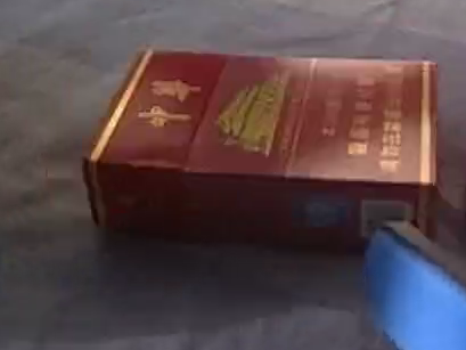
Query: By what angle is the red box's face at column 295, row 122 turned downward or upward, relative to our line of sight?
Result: upward by 48 deg
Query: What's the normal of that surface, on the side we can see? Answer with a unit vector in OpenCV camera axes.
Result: (-0.11, -0.69, -0.71)
